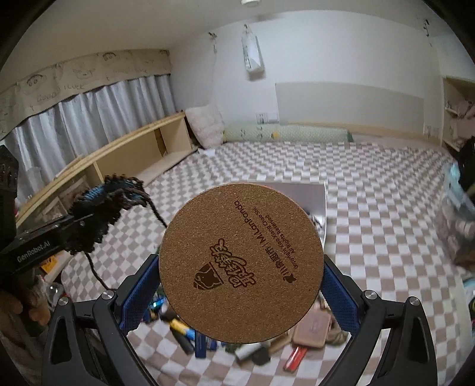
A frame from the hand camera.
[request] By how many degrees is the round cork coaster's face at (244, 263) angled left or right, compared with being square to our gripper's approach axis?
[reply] Left by 3 deg.
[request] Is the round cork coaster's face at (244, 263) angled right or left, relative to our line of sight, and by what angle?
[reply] Left by 1 deg.
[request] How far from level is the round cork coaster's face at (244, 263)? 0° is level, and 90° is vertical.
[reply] 39 deg.
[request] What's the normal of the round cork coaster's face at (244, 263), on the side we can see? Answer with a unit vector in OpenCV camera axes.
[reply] (-0.05, -0.34, -0.94)
